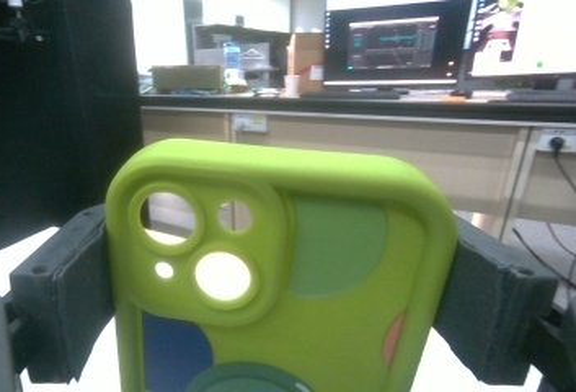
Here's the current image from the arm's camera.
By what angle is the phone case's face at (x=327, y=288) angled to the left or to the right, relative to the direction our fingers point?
5 degrees to the left

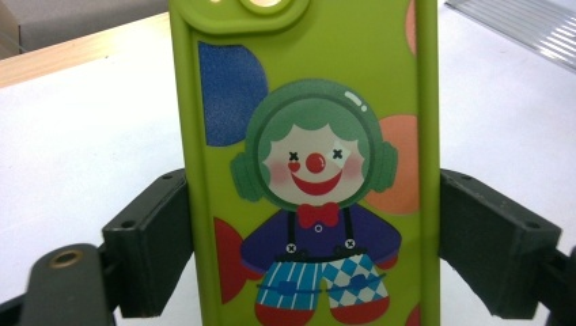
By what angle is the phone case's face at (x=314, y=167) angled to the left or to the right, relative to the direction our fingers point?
1 degree to the right

